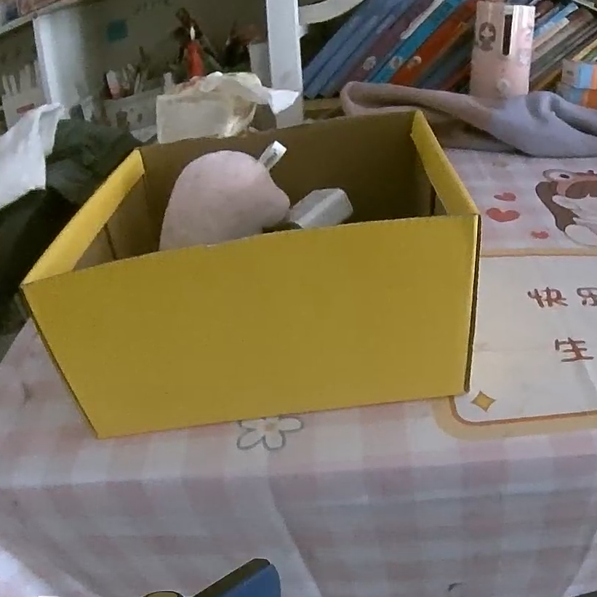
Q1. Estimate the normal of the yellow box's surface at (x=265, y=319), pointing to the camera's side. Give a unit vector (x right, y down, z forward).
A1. [-0.02, 0.55, -0.83]

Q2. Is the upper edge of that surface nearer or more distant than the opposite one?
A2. Nearer

